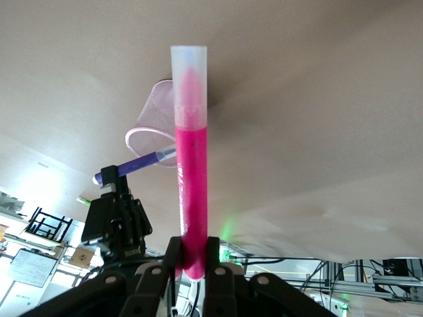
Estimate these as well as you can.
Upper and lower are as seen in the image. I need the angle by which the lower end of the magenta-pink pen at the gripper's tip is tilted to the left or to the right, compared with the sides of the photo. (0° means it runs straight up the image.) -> To the right by 1°.
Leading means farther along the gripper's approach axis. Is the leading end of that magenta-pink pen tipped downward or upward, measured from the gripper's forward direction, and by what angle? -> Downward by 73°.
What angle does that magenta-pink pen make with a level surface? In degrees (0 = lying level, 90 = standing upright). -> 33°.
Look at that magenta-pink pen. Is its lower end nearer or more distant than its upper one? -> More distant.
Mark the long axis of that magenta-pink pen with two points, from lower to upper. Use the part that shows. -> 194,279 and 189,46
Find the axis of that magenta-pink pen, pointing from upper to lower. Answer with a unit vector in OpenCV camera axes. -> (-0.01, 0.92, 0.40)
